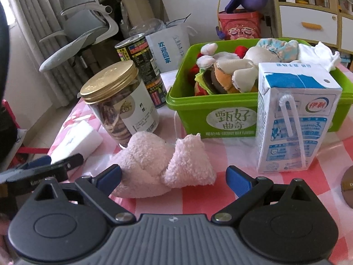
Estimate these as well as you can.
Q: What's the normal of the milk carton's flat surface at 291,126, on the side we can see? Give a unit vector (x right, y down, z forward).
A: [-0.21, 0.71, -0.68]
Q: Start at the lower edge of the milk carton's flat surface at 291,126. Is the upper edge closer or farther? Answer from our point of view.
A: closer
